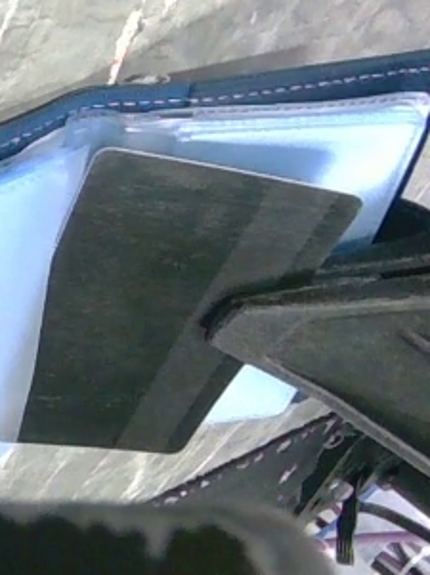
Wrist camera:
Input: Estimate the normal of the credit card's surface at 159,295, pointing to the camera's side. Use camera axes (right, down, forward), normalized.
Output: (0.28, 0.66, -0.69)
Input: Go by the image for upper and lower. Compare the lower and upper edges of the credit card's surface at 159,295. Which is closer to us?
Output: Upper
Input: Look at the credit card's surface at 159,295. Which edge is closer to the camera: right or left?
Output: Left
